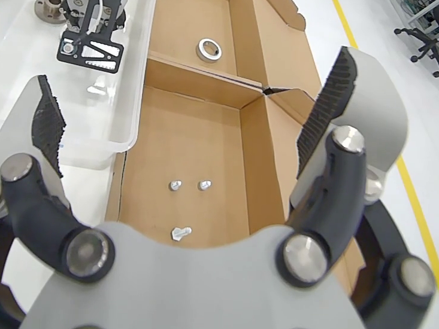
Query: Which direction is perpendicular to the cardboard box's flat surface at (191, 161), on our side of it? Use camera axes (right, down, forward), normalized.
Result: [0.49, -0.29, -0.82]
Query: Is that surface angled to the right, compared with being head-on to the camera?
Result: Yes
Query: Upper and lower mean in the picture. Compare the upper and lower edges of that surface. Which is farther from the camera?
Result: Upper
